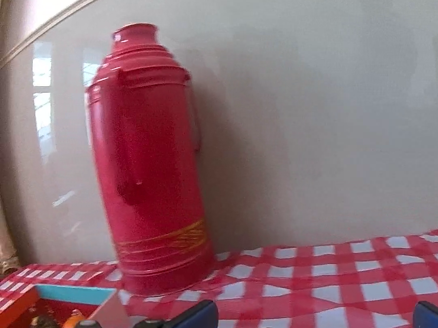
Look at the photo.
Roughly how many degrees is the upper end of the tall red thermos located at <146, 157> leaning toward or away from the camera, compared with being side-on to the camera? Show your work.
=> Ends: upper <144, 22>; lower <172, 291>
Axis, lower to upper (right, down, forward): (-0.10, -0.99, -0.10)
Result: 3° toward the camera
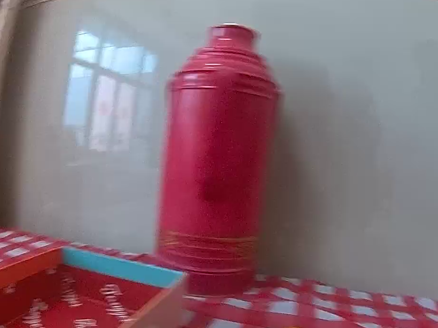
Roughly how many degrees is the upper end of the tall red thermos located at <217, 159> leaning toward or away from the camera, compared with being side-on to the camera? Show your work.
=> Ends: upper <236, 24>; lower <204, 296>
Axis, lower to upper (right, down, forward): (0.11, -0.99, -0.06)
Result: 3° toward the camera
